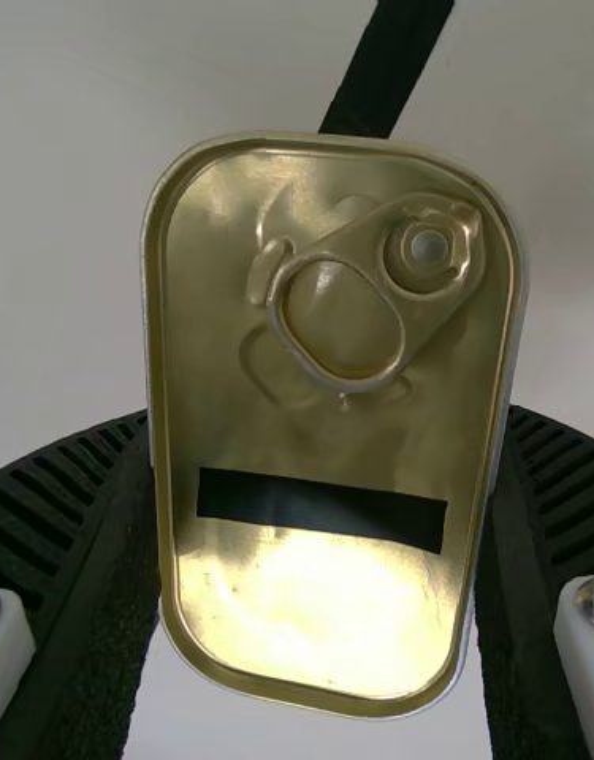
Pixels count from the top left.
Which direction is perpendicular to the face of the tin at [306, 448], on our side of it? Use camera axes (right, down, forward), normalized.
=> x=-0.24, y=0.21, z=-0.95
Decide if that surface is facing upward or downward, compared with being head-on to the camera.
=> downward
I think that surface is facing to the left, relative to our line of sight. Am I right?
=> yep
